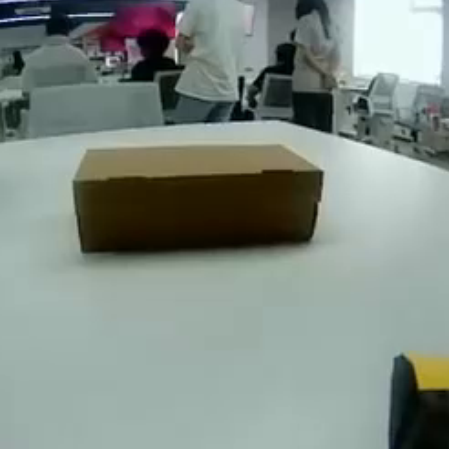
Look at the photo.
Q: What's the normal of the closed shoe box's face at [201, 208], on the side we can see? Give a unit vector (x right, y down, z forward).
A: (0.22, 0.45, -0.87)
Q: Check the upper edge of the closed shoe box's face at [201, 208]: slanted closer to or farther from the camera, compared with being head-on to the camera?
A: closer
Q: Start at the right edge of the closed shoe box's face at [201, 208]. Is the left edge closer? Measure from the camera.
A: yes
